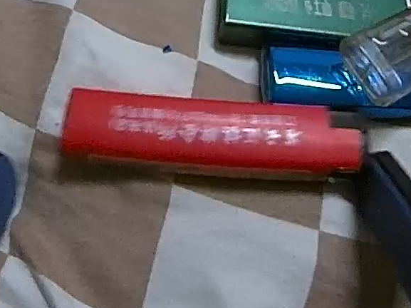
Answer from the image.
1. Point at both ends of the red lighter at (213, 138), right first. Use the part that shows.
(362, 151) and (64, 116)
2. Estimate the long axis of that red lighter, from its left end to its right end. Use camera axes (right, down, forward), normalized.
[0.99, 0.12, 0.06]
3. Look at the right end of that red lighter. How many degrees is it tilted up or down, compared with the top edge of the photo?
7° down.
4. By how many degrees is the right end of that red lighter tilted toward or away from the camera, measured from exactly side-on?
5° away.
